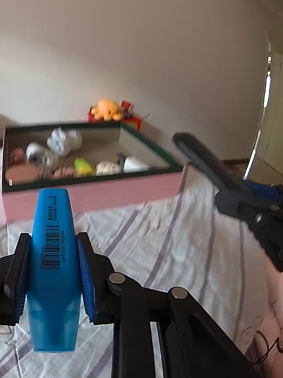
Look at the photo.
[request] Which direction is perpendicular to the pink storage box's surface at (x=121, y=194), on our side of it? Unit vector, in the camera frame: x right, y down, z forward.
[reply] (0.51, 0.53, -0.67)
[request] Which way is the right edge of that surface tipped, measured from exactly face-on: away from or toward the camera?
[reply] away from the camera
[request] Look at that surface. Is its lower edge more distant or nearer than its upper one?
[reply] more distant
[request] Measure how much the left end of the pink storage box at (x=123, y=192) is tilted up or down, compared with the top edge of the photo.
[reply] 10° down
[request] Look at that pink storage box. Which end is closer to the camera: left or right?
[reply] the left end
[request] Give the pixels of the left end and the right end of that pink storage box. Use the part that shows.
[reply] (x=62, y=202) and (x=183, y=182)
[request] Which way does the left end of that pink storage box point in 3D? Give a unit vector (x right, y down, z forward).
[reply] (-0.84, 0.14, -0.53)
